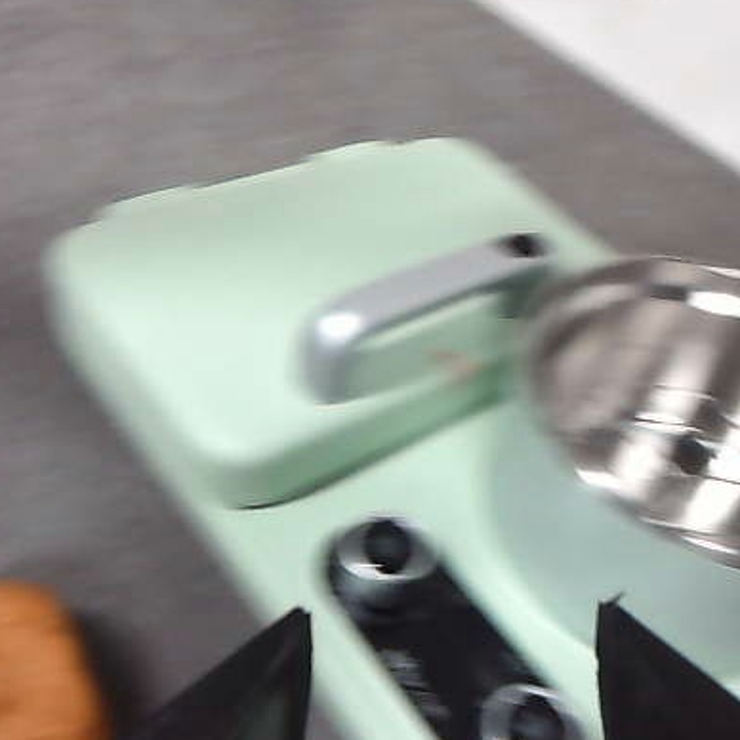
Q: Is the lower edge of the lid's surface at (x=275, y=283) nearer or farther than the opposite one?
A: Nearer.
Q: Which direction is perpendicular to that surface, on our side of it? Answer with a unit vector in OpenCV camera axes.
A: [0.11, -0.70, -0.70]
